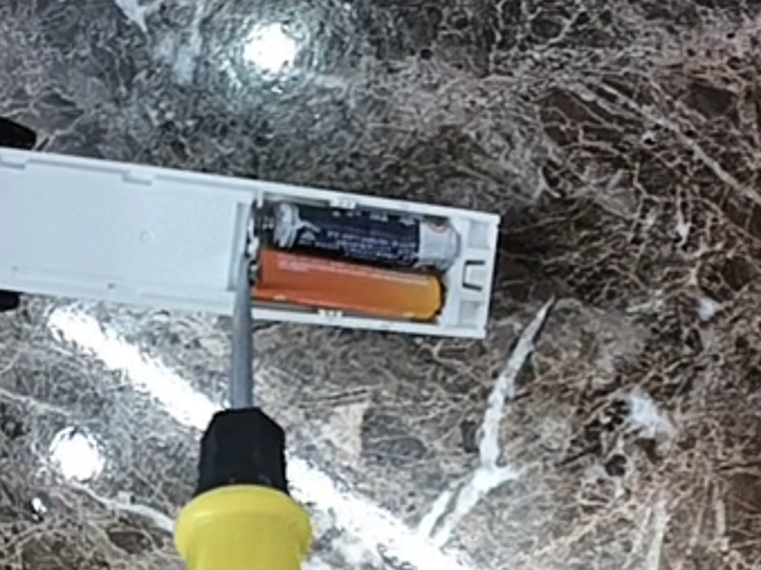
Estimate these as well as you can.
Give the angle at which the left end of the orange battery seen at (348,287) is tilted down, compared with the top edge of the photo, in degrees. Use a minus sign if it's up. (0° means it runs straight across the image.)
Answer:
-8
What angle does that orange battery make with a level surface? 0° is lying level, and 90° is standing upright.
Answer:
33°
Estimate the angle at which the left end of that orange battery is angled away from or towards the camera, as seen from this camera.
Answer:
towards by 20°
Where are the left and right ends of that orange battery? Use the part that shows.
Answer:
(255,274) and (442,299)
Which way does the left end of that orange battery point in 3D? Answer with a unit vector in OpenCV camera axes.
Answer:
[-0.92, -0.12, -0.37]
